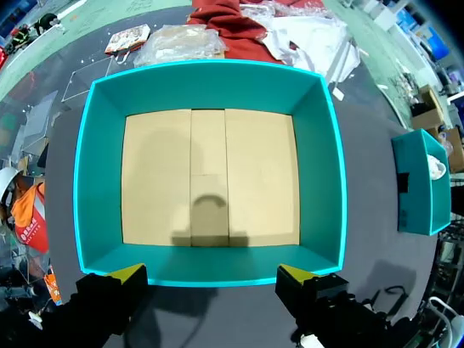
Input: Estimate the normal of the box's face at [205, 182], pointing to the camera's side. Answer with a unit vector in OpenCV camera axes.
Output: [0.10, -0.15, -0.98]
